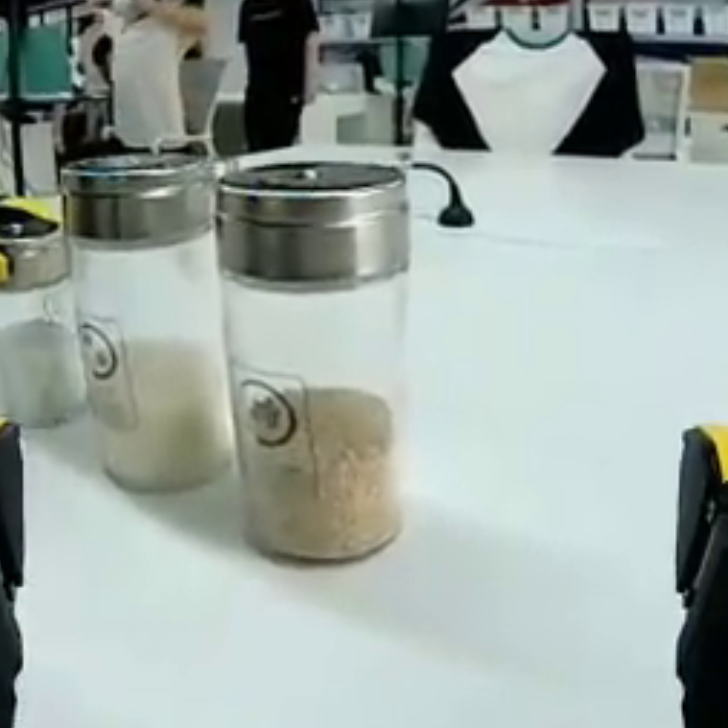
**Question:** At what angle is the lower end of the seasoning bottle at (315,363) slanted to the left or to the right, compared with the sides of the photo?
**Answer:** Right by 2°.

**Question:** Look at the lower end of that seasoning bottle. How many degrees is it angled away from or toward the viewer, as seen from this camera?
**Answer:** Away by 31°.

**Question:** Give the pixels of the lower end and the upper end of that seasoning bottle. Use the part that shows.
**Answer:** (323,560) and (310,163)

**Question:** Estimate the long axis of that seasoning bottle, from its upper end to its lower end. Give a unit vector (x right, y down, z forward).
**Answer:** x=0.00, y=0.89, z=0.46

